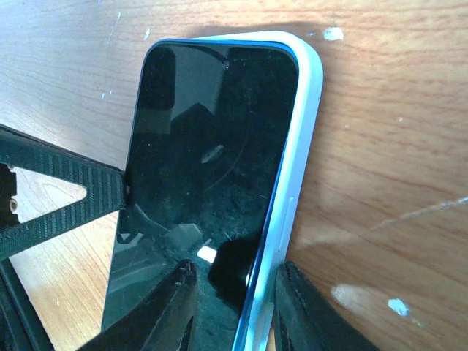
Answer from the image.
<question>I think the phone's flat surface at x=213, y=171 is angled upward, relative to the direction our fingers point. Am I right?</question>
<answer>yes</answer>
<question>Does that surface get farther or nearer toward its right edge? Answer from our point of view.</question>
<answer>nearer</answer>
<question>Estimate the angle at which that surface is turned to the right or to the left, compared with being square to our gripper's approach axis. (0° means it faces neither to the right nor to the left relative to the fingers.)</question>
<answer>39° left</answer>
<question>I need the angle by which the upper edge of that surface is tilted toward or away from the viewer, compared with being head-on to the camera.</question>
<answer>1° away</answer>
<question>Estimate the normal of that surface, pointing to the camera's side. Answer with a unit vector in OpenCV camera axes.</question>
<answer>(-0.60, 0.00, -0.80)</answer>
